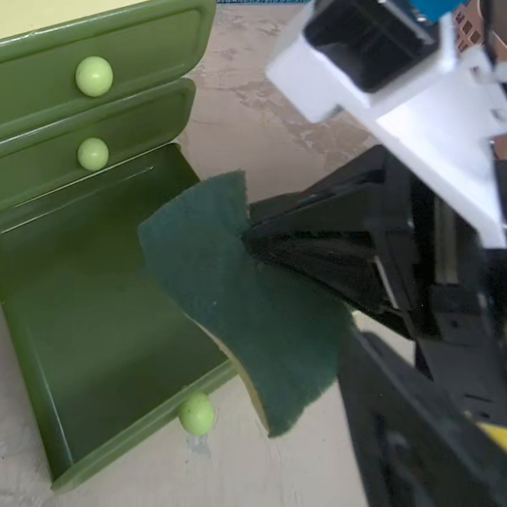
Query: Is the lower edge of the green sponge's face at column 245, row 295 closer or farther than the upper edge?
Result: closer
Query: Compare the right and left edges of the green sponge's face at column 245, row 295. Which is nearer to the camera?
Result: left
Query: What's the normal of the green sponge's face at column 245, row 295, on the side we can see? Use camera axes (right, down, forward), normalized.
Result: (0.27, -0.23, -0.94)
